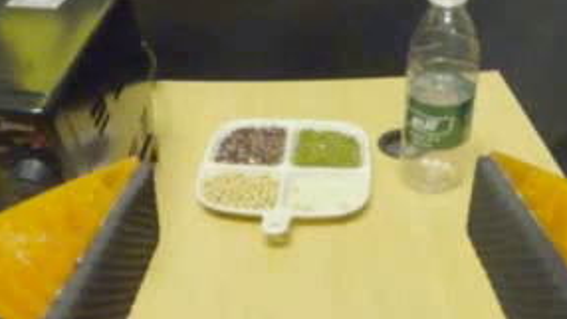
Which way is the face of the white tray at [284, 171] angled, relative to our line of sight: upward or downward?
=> Upward
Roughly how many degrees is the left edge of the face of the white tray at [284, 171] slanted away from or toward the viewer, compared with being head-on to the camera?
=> 2 degrees away from the viewer
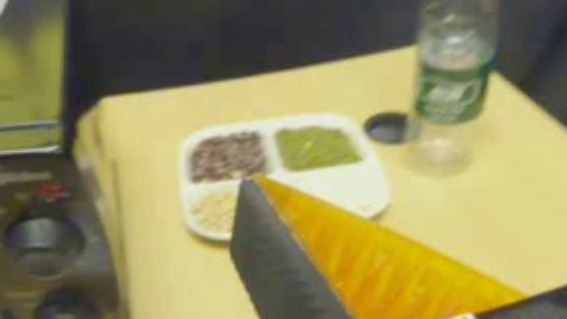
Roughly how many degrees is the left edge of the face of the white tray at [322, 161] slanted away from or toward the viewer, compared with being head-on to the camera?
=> 5 degrees toward the viewer
